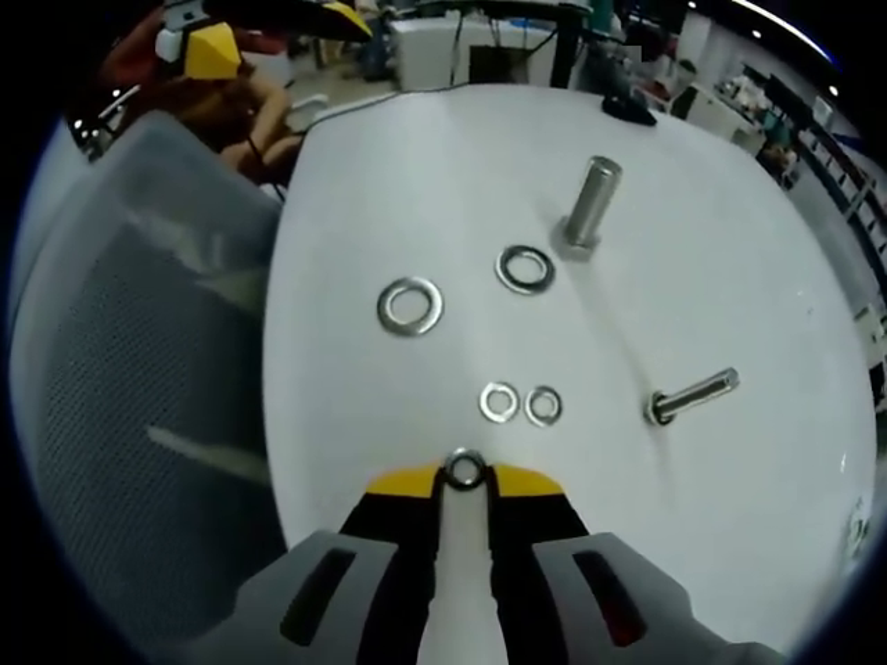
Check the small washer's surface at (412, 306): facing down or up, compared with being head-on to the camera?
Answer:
Up.
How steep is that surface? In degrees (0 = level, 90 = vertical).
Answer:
0°.
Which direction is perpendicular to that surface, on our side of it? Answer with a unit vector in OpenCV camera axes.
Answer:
[-0.04, -0.43, -0.90]
